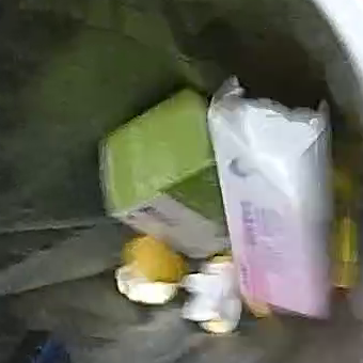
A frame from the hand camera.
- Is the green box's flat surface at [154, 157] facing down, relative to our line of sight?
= No.
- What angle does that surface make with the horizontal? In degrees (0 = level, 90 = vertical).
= 14 degrees.
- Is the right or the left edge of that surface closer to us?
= Right.
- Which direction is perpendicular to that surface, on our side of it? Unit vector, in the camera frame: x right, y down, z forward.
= [-0.50, -0.23, -0.84]
